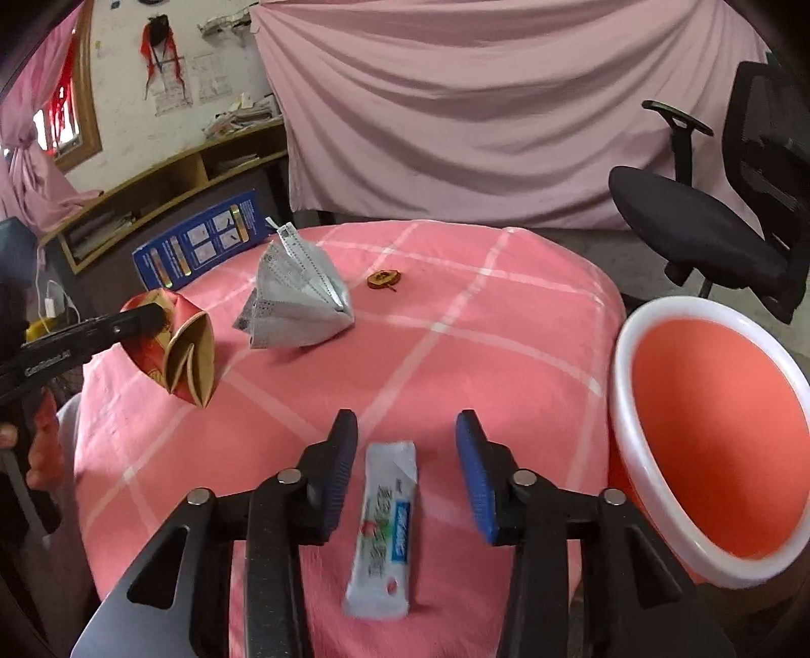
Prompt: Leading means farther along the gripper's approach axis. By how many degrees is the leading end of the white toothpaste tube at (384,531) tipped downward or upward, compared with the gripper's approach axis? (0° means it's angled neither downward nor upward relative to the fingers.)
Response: 25° upward

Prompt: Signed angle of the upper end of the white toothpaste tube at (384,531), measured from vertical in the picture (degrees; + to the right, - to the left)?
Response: 7

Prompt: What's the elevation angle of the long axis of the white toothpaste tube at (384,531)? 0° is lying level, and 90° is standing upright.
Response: 0°

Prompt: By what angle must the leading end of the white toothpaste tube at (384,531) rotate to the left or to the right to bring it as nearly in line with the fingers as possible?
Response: turn it 5° to the left

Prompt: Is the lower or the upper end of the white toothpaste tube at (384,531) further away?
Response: the upper end

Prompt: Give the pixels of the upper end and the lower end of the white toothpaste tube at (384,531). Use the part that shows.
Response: (395,440) and (374,620)

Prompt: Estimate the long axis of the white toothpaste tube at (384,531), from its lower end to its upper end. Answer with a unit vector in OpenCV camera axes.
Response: [0.08, -0.62, 0.78]

